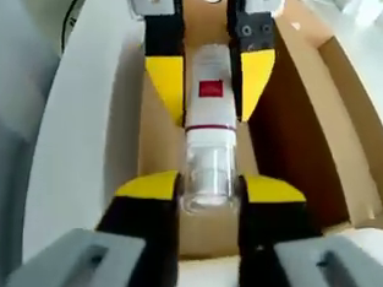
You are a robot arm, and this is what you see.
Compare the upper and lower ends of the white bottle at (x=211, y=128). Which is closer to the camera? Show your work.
Ends: upper (x=211, y=44); lower (x=212, y=212)
Axis, lower to upper (right, down, forward): [0.05, -0.84, 0.54]
Result: Lower
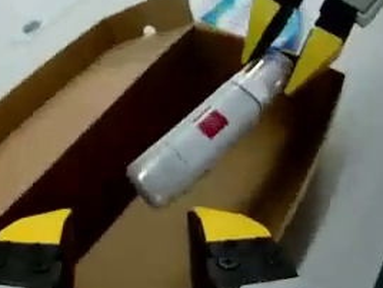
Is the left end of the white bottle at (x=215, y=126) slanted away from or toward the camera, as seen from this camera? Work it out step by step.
Ends: left (x=140, y=194); right (x=284, y=54)
Axis, right to left (right, down, forward): [-0.70, 0.65, -0.31]
Result: Toward
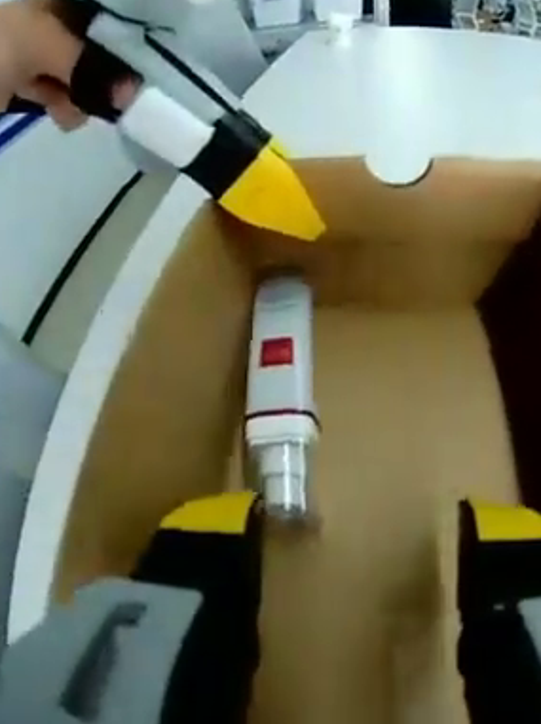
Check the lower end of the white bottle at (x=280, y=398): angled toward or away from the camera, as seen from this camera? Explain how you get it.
Ends: lower (x=281, y=519); upper (x=284, y=276)
Axis, upper to lower (right, down, forward): [-0.04, 0.83, -0.55]
Result: Toward
